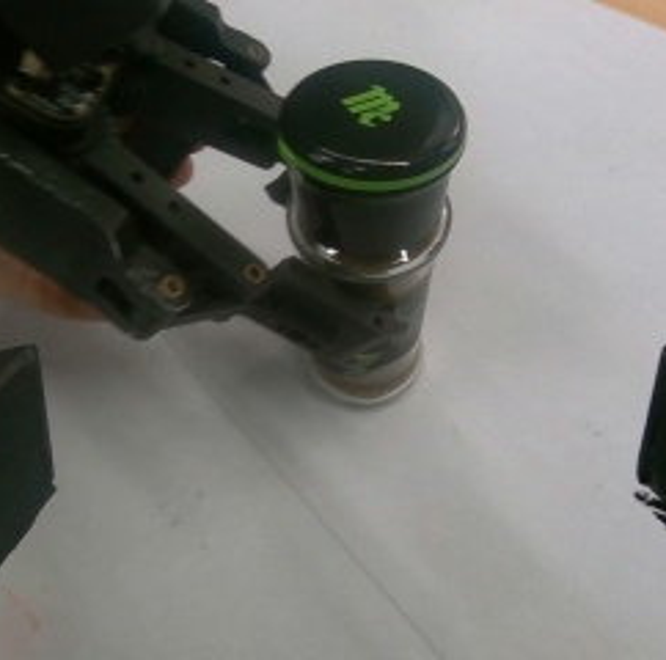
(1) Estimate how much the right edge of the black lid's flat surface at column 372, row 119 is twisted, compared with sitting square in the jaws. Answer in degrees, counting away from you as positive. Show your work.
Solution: Normal (right, down, forward): (0.02, -0.49, -0.87)
Line between the fingertips: (1.00, 0.01, 0.08)
Result: -3
